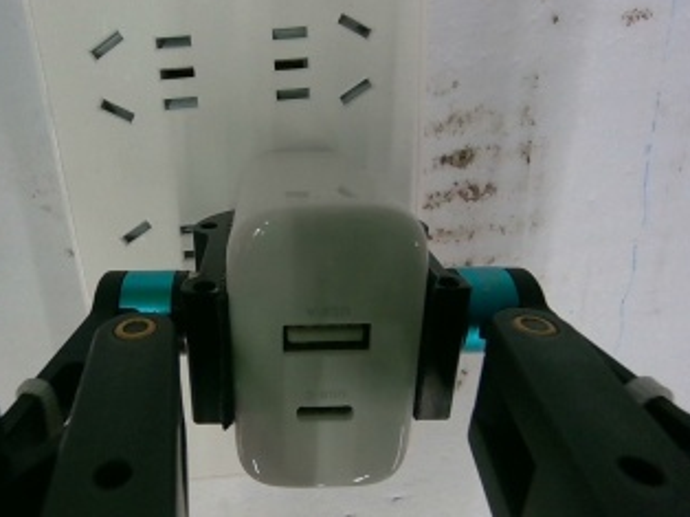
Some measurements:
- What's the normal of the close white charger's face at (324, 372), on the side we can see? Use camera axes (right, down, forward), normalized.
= x=0.17, y=0.34, z=-0.93
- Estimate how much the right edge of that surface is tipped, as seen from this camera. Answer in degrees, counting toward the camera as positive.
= -8
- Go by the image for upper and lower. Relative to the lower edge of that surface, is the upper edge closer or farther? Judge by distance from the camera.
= closer
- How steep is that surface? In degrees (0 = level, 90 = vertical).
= 3°
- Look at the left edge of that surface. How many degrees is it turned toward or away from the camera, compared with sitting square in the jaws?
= 0°
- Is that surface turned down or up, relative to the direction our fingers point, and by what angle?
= 1° down
